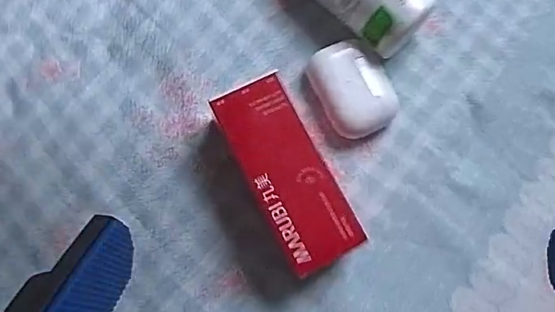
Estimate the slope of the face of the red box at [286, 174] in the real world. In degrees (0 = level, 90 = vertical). 2 degrees
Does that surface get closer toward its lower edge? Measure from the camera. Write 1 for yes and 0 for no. 1
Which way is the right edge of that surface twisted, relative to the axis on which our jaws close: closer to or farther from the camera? farther
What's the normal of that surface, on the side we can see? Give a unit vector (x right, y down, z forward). x=0.04, y=-0.20, z=-0.98
